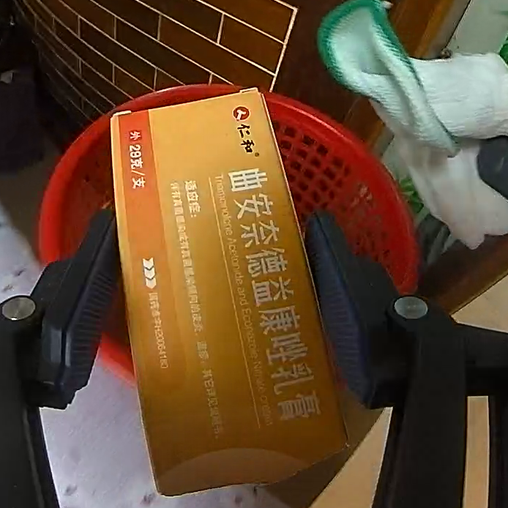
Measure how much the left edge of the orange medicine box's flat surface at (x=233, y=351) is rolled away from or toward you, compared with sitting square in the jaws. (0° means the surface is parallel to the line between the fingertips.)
Toward by 1°.
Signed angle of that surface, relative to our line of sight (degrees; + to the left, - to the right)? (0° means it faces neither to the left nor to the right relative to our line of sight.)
-4
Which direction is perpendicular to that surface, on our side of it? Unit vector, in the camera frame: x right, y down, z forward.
(0.11, -0.22, -0.97)
